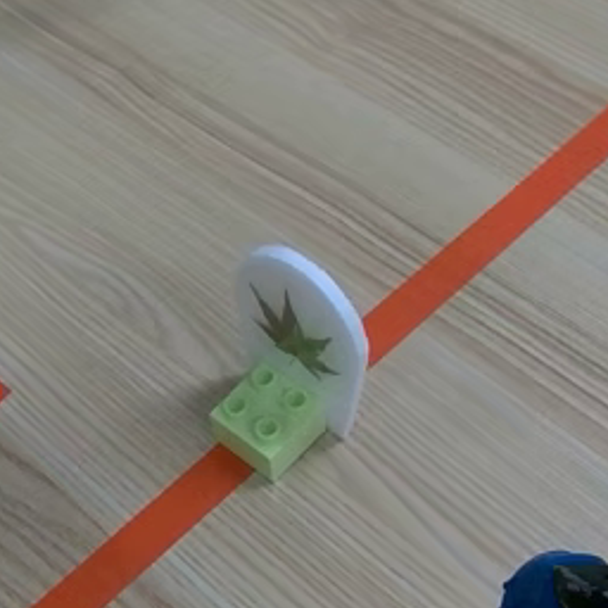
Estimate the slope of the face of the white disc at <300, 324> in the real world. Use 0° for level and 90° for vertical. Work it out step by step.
Normal (right, down, forward): [-0.62, 0.63, -0.48]
Up: [-0.02, -0.65, -0.76]
Result: 88°
